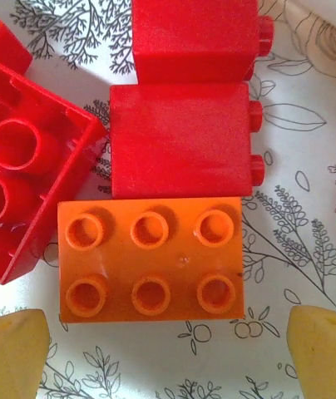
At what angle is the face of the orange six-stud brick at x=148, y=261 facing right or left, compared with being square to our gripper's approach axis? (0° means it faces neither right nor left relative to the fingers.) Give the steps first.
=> Normal (right, down, forward): (0.03, -0.04, -1.00)
Fingers: (-0.02, -0.42, 0.91)
Result: 1° right
